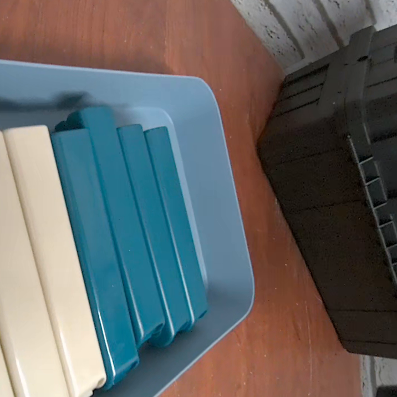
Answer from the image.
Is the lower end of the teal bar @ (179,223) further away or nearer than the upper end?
further away
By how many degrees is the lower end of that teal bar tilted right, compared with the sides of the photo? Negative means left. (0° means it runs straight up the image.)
14
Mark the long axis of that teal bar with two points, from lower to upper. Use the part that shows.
(203,320) and (154,128)
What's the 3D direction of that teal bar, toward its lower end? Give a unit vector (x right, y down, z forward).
x=0.25, y=0.96, z=0.12
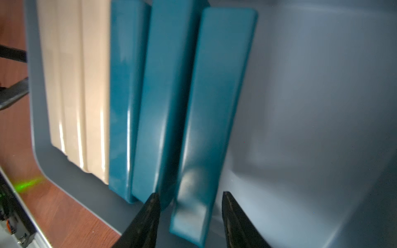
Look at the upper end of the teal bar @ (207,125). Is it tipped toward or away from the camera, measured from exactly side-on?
toward
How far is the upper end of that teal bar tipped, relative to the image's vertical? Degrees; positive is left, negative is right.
-9
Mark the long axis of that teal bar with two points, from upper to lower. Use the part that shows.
(225,6) and (189,245)
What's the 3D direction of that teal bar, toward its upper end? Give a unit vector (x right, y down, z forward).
x=0.15, y=-0.97, z=-0.19
